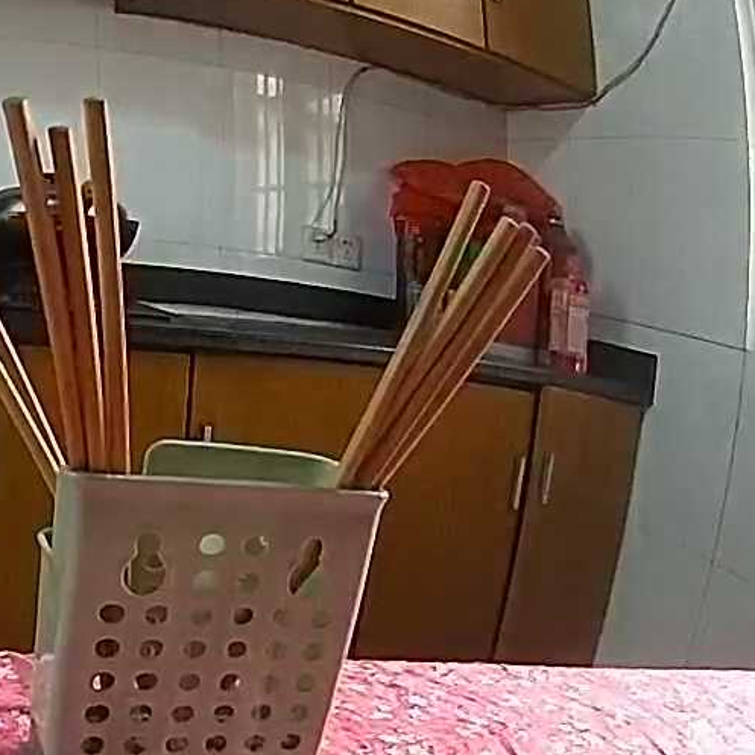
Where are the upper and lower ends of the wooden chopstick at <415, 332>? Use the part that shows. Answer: <483, 181> and <339, 483>
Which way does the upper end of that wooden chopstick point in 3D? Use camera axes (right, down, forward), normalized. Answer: [0.48, -0.88, 0.01]
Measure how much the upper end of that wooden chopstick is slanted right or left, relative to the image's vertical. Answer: right by 25 deg
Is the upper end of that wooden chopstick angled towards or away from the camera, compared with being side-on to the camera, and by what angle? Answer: away from the camera by 4 deg
